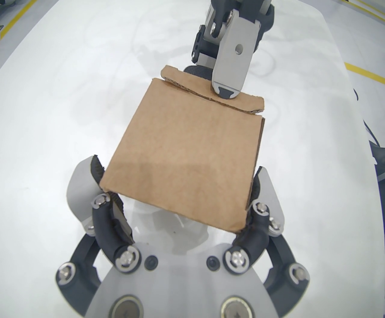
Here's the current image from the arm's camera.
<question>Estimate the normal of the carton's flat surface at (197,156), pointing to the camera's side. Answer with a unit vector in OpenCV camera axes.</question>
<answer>[0.14, -0.30, -0.94]</answer>
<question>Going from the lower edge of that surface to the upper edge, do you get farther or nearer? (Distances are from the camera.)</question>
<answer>farther</answer>
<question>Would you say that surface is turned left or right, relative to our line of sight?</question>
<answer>right</answer>
